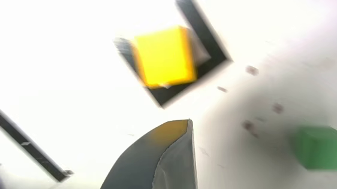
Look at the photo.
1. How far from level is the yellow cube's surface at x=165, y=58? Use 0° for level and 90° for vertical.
4°.
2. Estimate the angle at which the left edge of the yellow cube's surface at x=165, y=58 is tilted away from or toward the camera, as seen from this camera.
Away by 12°.
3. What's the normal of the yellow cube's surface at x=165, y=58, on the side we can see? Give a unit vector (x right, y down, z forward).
(-0.19, 0.24, -0.95)
